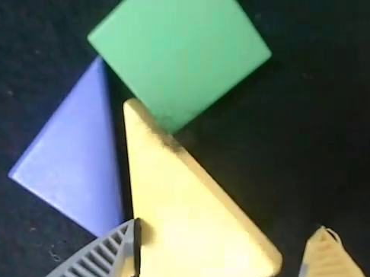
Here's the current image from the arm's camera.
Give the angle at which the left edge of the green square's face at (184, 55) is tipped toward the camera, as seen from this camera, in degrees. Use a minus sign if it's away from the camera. 4
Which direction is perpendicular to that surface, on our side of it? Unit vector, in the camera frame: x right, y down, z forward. [0.08, 0.29, -0.95]
